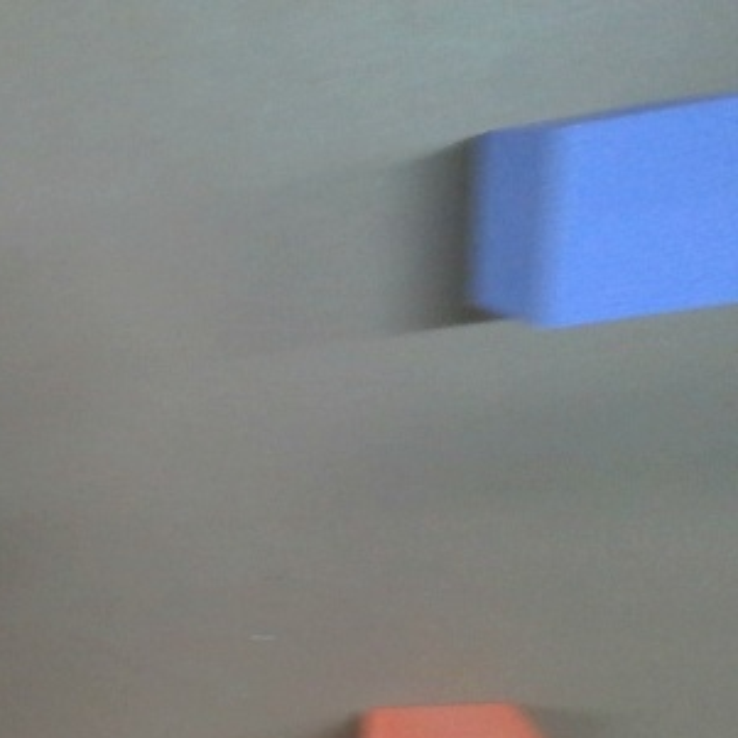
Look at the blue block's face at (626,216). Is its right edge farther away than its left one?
Yes.

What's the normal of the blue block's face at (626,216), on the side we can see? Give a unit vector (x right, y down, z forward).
(0.30, 0.22, -0.93)

